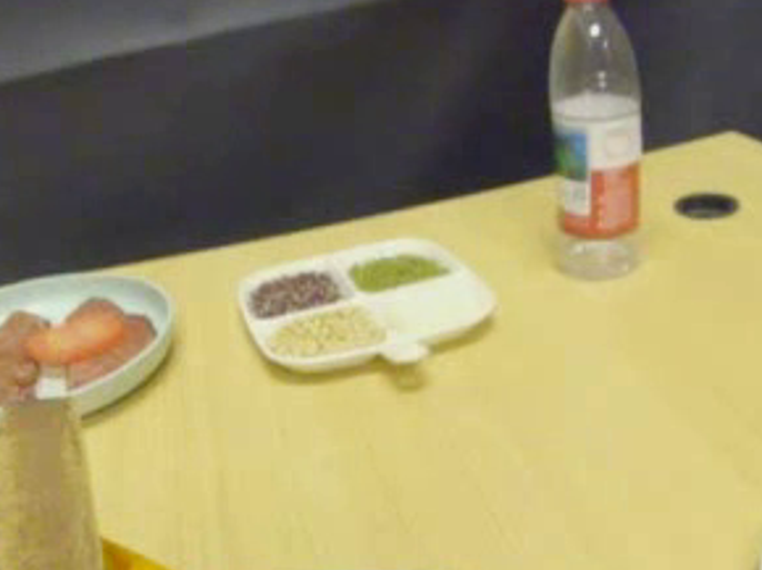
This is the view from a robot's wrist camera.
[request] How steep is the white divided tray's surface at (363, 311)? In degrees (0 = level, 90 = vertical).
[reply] 2°.
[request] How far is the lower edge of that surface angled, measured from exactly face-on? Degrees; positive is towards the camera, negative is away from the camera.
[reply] 61
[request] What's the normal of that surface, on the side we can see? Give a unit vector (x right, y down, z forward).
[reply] x=-0.11, y=-0.89, z=-0.45
